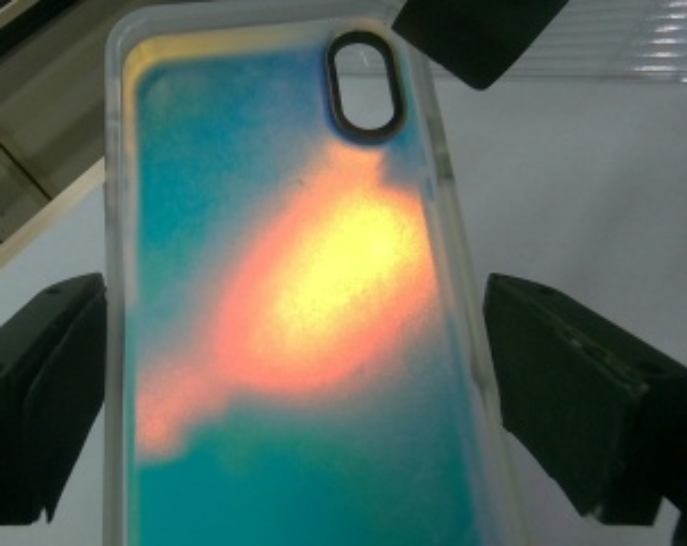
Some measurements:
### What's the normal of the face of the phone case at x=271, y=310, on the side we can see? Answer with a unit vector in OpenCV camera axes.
(0.18, -0.25, -0.95)

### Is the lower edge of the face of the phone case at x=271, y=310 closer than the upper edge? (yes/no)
yes

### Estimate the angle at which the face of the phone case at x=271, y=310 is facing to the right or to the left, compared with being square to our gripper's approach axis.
0°

